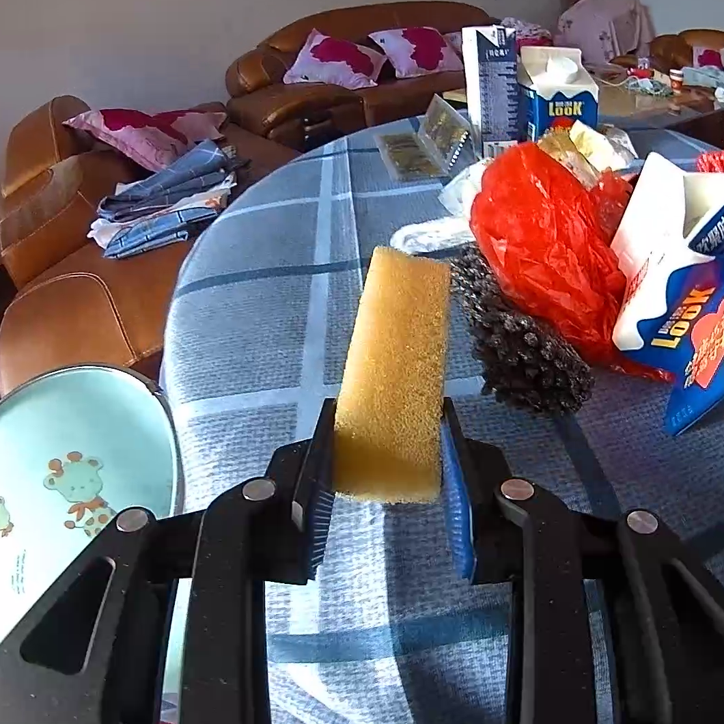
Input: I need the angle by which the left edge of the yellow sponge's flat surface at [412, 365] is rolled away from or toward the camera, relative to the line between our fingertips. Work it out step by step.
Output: Normal (right, down, forward): [0.11, -0.55, -0.83]
Line between the fingertips: [1.00, 0.01, -0.04]
Result: Toward by 8 deg.
